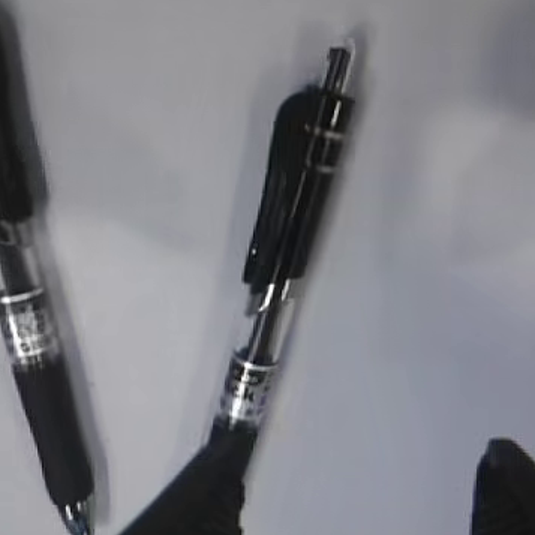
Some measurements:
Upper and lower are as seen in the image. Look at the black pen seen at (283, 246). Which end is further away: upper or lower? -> lower
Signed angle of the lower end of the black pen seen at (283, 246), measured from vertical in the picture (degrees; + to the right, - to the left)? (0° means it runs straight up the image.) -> -14
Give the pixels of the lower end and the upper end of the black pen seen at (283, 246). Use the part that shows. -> (232, 443) and (334, 42)
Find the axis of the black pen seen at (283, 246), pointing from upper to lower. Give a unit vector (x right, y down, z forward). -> [-0.24, 0.93, 0.27]
